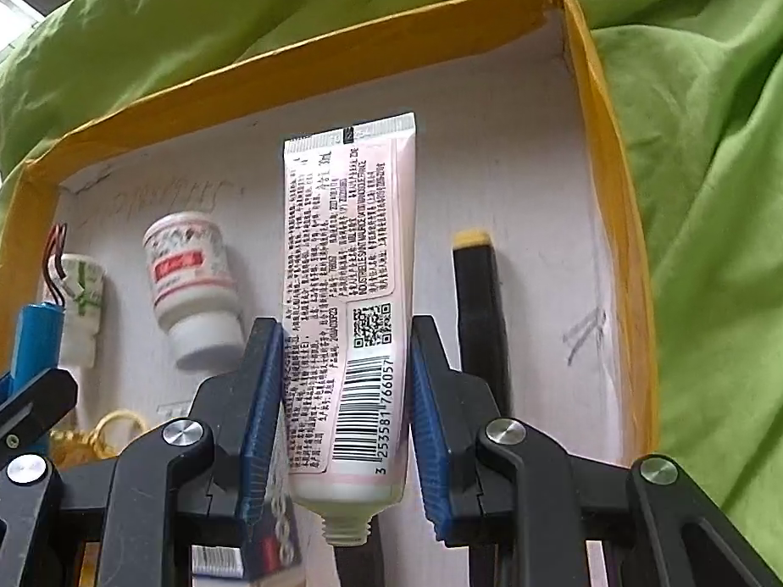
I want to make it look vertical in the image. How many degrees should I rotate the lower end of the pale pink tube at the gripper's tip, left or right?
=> turn it 1° right
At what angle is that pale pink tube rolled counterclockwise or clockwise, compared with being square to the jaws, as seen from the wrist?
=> 1° clockwise
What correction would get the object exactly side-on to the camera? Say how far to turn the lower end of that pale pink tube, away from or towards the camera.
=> turn it 8° away from the camera
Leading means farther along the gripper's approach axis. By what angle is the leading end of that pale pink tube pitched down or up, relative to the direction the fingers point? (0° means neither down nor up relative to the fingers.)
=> 55° up
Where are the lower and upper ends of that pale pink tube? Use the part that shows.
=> x=343, y=547 and x=350, y=111
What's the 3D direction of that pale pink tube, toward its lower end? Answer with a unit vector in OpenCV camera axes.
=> x=0.01, y=0.98, z=-0.19
